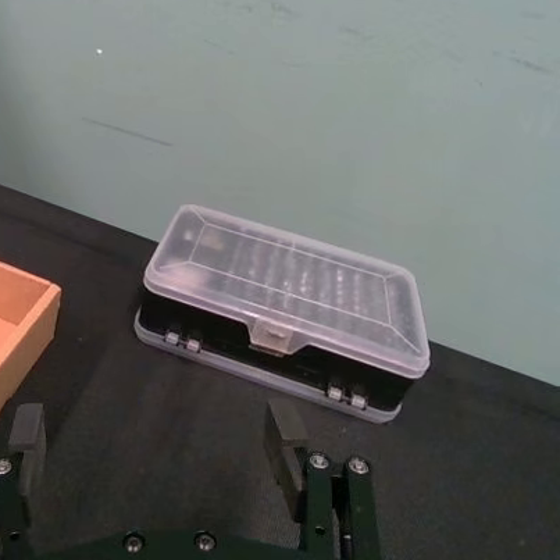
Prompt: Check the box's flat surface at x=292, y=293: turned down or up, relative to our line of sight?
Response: up

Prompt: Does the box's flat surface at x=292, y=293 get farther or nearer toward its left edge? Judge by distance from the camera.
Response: nearer

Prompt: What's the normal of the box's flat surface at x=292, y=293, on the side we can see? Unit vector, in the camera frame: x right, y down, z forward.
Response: [0.30, -0.75, -0.59]

